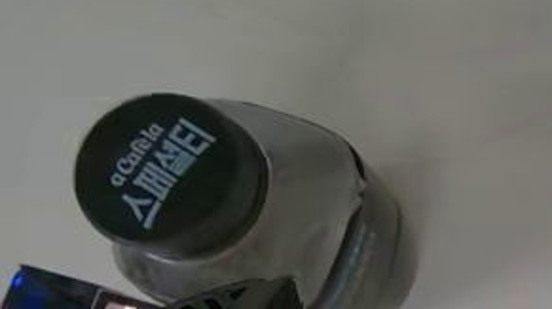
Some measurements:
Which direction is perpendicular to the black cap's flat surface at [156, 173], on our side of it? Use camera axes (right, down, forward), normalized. x=-0.31, y=-0.27, z=-0.91
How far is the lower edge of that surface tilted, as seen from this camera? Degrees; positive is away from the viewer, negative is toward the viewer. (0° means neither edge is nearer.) -16
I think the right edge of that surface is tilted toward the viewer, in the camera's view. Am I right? yes
